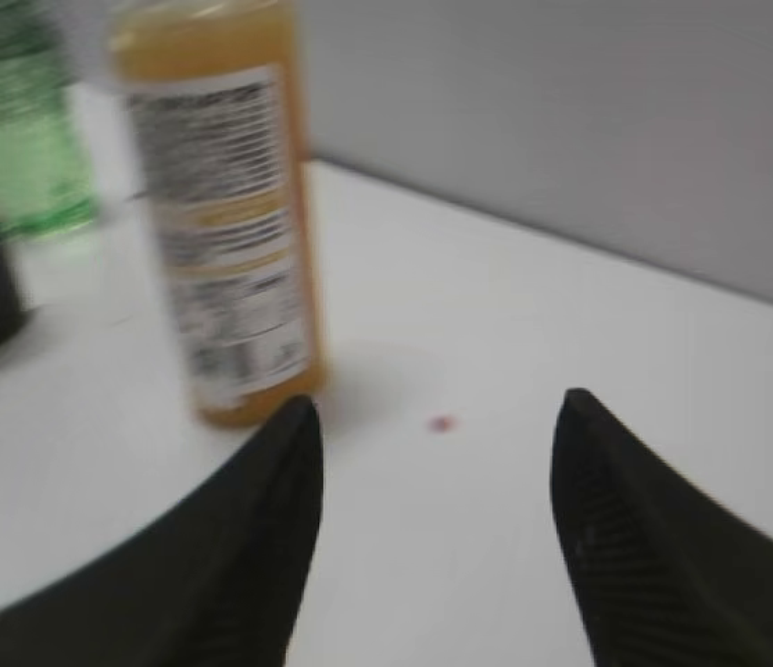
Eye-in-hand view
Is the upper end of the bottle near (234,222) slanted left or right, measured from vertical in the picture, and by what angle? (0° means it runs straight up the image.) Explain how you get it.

Ends: upper (202,0); lower (262,422)
Result: 8° left

